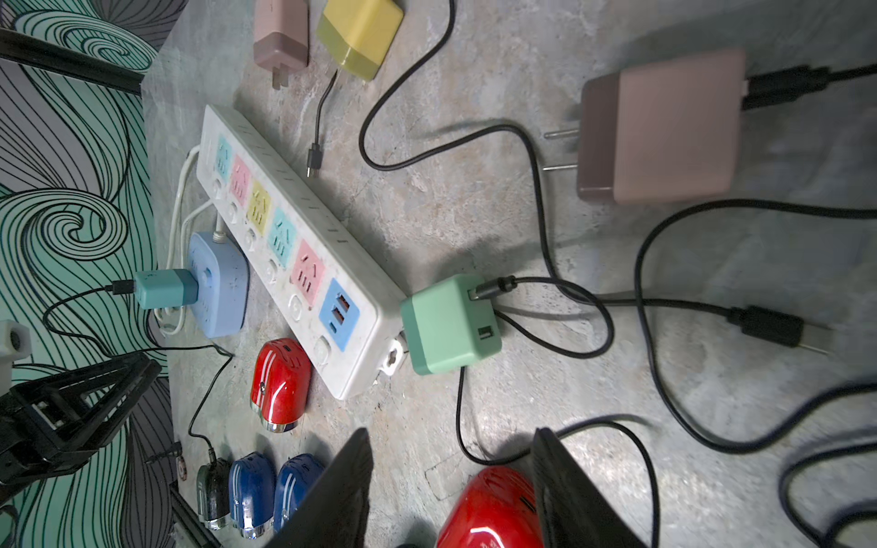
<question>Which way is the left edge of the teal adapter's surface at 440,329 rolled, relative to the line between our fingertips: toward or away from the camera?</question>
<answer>away</answer>
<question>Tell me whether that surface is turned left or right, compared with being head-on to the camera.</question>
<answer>left</answer>
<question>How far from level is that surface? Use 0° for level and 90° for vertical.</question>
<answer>5 degrees</answer>
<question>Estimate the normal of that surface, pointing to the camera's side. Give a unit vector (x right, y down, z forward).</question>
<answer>[-0.61, -0.02, -0.79]</answer>
